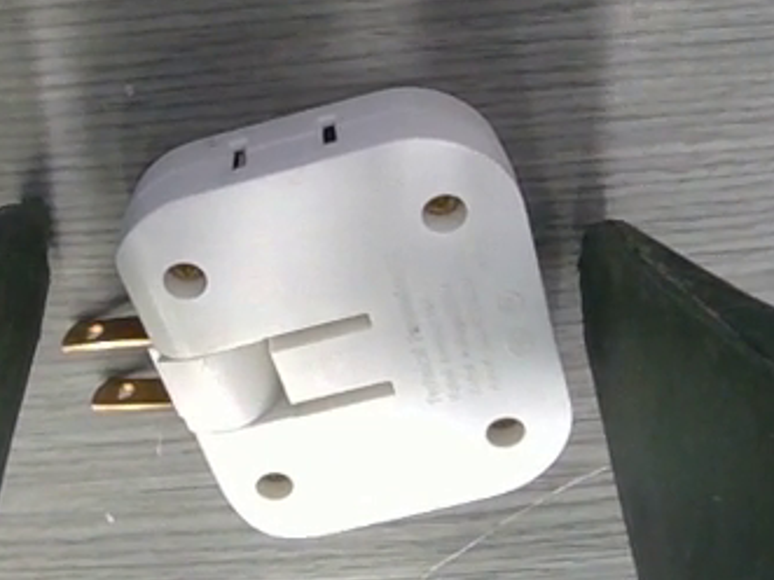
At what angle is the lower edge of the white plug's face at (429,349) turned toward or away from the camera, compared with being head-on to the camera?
Away by 37°
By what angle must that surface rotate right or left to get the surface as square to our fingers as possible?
0°
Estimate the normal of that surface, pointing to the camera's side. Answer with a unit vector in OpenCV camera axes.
[0.04, 0.56, -0.83]
